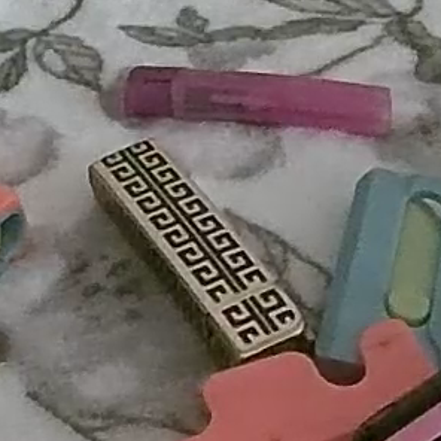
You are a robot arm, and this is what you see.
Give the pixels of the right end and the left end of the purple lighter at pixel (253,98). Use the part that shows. (390,114) and (116,91)
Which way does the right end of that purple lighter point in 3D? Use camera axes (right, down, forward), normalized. [1.00, 0.07, -0.06]
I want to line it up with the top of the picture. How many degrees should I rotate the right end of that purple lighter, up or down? Turn it up by 5°.
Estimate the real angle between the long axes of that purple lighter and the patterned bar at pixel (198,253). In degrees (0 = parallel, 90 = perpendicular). 53°.
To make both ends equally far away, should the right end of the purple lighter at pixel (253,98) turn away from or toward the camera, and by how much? Turn it away from the camera by 2°.
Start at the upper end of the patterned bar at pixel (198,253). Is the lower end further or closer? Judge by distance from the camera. Closer.
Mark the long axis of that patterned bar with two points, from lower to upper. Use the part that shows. (285,360) and (108,151)
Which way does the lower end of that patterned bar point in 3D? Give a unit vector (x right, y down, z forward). [0.52, 0.60, -0.61]
